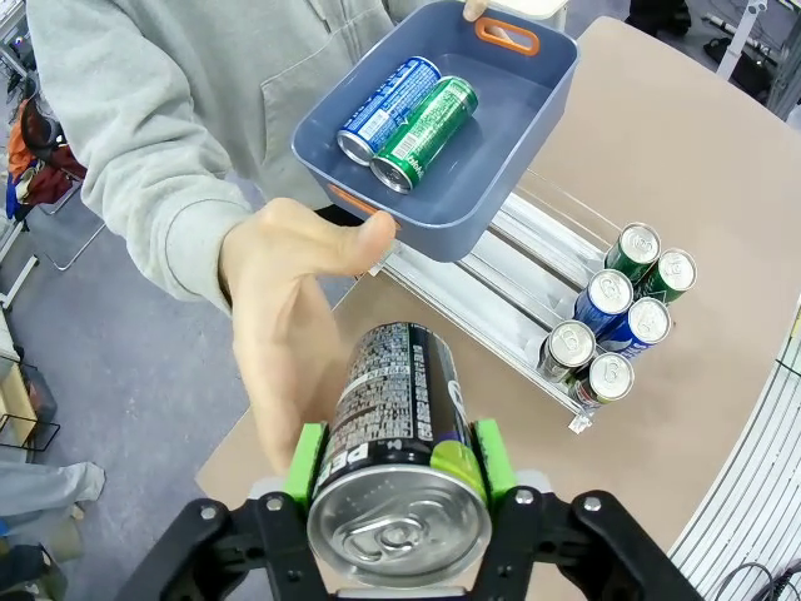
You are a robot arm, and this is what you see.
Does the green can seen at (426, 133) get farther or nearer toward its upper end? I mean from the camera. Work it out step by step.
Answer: Ends: upper (468, 83); lower (384, 184)
Axis, lower to upper (right, down, forward): [0.58, -0.80, 0.15]
Result: Farther
